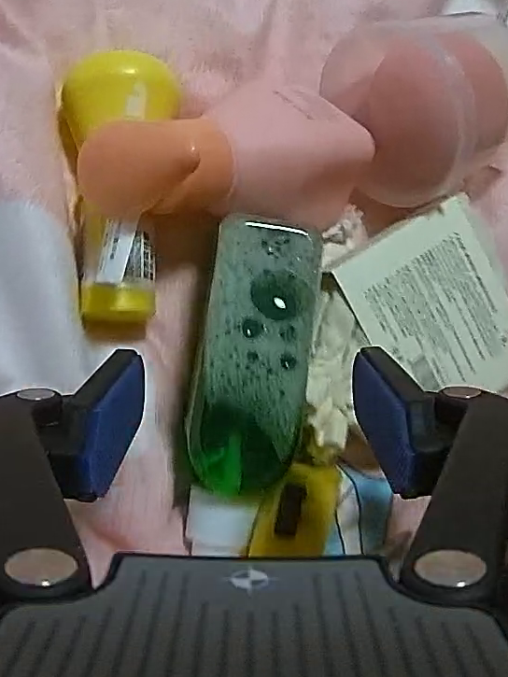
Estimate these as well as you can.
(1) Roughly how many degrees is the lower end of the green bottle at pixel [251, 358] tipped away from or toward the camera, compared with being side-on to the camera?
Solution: 5 degrees toward the camera.
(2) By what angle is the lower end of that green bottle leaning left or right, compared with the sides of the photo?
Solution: 8 degrees left.
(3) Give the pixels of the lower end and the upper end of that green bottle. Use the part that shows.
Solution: [231, 495] and [271, 219]
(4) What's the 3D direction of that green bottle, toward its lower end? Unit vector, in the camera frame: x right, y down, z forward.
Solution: (-0.14, 0.98, -0.11)
